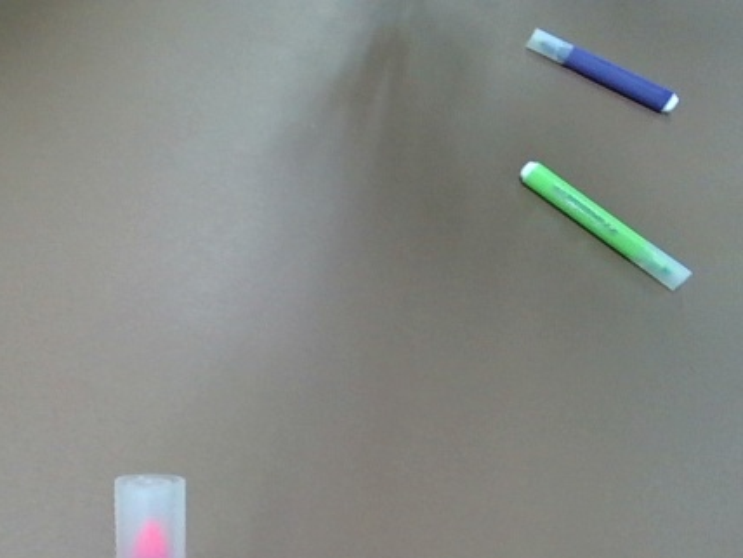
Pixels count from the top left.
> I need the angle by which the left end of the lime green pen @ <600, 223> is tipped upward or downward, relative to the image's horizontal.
Up by 35°.
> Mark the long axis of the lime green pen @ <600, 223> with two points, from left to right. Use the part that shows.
<522, 168> and <683, 281>
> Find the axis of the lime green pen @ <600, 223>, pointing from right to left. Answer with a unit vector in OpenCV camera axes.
[-0.76, -0.62, 0.19]
